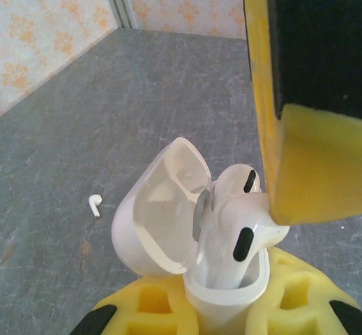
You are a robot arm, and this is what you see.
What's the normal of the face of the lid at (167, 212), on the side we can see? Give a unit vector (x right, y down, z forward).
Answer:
[0.73, -0.52, -0.43]
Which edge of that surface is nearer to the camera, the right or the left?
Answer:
Left
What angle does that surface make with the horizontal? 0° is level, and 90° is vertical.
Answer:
58 degrees
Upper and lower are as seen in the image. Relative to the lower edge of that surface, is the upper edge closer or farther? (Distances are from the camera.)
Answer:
Farther
